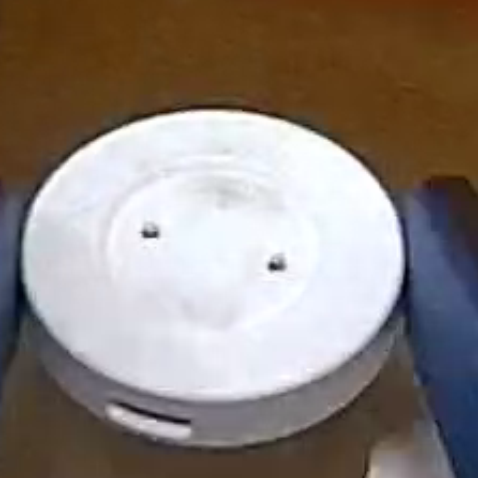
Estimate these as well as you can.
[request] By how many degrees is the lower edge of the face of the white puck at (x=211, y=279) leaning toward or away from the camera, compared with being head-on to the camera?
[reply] 26 degrees toward
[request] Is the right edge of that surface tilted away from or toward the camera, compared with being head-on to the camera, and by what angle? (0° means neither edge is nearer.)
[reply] 0 degrees
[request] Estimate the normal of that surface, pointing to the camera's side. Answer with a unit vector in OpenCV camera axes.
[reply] (0.02, -0.45, -0.89)
